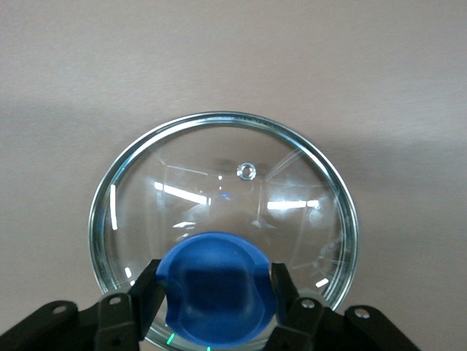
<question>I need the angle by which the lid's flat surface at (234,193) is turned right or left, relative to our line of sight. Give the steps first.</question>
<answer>Normal (right, down, forward): (-0.06, 0.16, -0.98)
Result: 3 deg left</answer>
